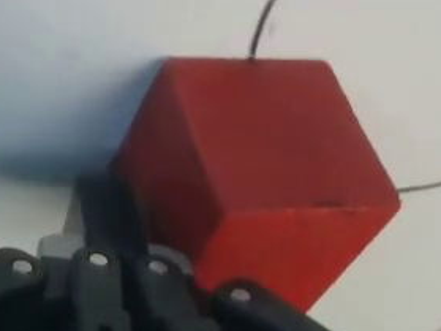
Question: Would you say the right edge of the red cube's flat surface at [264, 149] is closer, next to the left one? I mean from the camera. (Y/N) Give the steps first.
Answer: Normal (right, down, forward): (0.27, -0.82, -0.50)
Result: N

